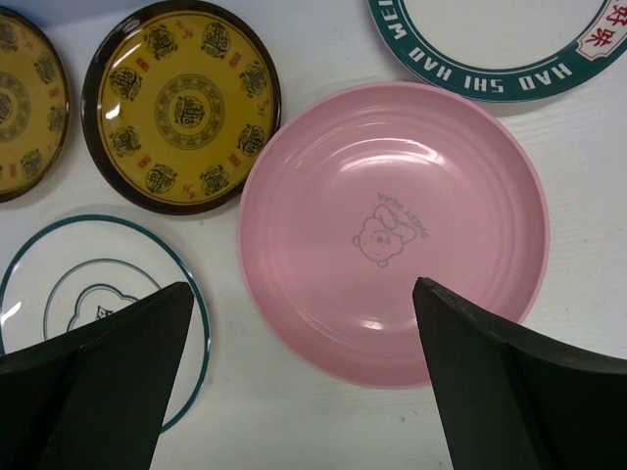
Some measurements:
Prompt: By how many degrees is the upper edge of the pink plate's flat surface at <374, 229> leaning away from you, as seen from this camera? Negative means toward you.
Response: -3

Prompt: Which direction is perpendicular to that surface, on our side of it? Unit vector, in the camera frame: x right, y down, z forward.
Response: (-0.14, 0.06, -0.99)

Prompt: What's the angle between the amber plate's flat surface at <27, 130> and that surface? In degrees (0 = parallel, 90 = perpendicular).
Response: 3 deg

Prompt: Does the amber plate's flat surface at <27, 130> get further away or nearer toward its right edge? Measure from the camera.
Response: Nearer

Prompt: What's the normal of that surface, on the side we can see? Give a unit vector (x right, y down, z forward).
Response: (-0.19, 0.05, -0.98)

